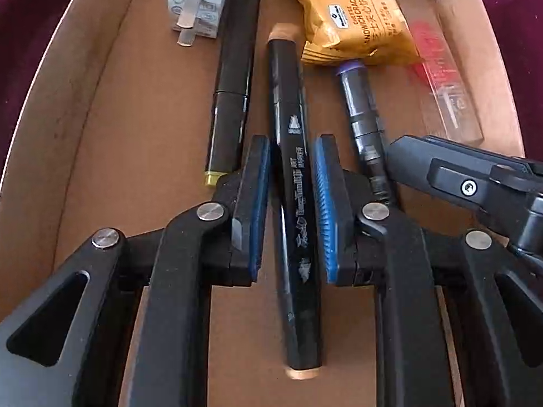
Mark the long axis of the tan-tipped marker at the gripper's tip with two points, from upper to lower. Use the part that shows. (x=284, y=35) and (x=305, y=373)
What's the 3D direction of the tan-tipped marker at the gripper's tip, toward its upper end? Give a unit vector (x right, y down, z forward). [-0.04, -1.00, 0.08]
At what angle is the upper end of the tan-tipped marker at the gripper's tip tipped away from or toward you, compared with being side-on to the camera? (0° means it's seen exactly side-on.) 5° away
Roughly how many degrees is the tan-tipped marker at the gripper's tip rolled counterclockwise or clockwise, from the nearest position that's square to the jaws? 4° CCW
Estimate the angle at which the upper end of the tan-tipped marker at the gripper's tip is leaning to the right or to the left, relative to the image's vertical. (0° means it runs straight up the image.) 4° left
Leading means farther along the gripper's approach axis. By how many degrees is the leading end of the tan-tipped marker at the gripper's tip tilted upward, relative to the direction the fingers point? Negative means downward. 46
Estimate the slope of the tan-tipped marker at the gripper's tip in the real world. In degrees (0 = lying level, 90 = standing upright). 1°
